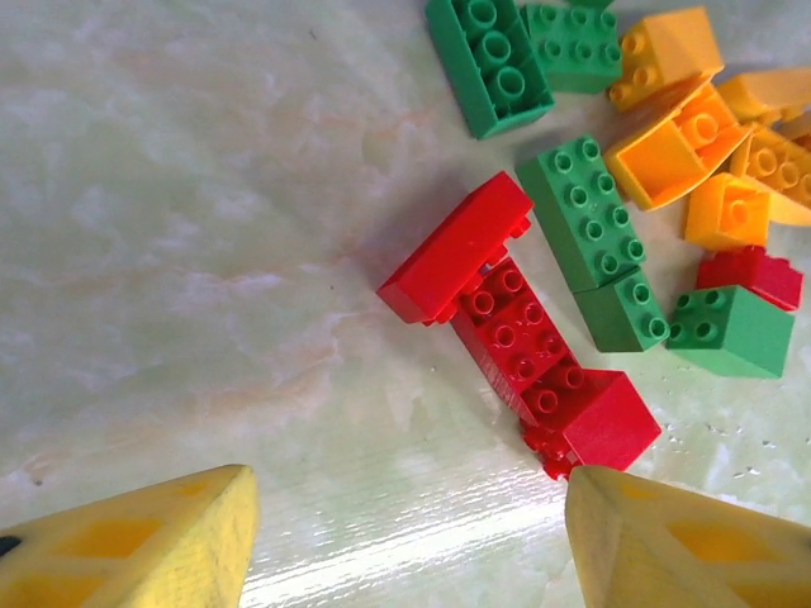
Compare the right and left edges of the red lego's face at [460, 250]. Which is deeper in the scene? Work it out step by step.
Normal (right, down, forward): (0.26, -0.10, -0.96)
Result: Right.
